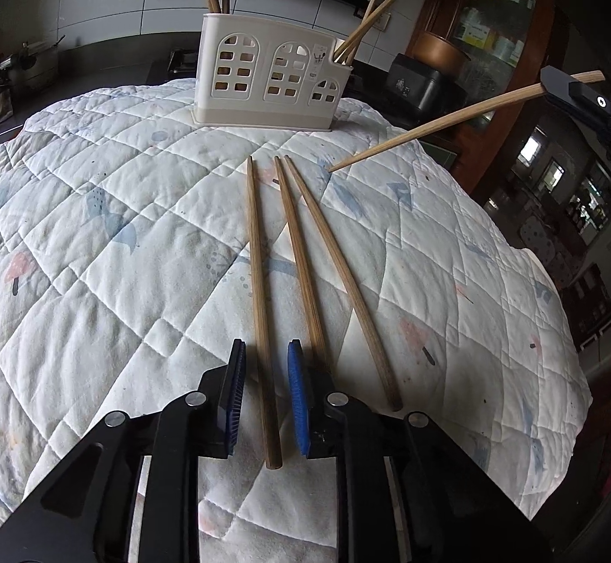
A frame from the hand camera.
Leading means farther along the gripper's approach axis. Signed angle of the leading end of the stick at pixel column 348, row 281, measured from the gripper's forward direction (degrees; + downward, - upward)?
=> -41
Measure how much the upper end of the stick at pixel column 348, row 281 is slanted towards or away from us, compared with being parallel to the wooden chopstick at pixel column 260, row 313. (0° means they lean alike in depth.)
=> towards us by 4°
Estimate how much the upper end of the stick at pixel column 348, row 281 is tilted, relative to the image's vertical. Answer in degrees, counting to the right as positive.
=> -24
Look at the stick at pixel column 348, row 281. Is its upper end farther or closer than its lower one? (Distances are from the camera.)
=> farther
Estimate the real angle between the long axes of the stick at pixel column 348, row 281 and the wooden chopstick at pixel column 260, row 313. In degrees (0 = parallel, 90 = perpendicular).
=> 8°
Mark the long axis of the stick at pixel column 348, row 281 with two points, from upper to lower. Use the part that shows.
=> column 285, row 156 and column 397, row 410
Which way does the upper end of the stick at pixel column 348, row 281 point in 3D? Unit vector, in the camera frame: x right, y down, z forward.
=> x=-0.29, y=-0.82, z=0.50
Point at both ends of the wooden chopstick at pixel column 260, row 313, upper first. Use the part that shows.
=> column 250, row 156 and column 273, row 469
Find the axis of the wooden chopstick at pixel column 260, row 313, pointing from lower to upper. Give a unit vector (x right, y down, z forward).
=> x=-0.16, y=-0.83, z=0.53
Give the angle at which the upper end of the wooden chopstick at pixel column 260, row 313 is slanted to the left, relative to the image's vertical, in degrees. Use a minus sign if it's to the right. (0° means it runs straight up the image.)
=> 4
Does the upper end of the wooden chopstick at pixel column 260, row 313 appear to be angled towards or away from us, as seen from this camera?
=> away from us
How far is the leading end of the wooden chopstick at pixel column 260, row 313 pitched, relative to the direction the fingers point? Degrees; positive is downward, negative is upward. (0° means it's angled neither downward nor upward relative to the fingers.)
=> -41
